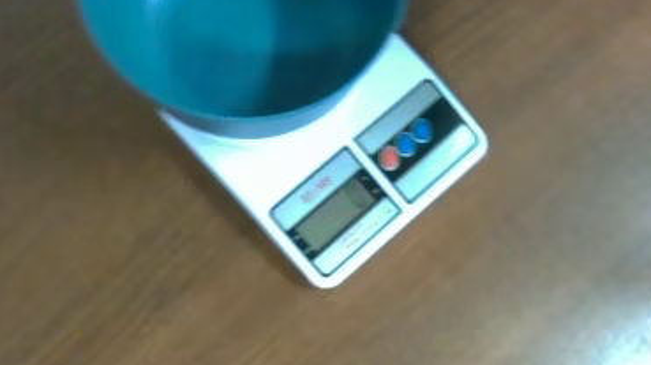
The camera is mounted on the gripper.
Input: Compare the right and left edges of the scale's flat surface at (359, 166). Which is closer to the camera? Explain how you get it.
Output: Normal (right, down, forward): (0.15, -0.27, -0.95)
Result: left
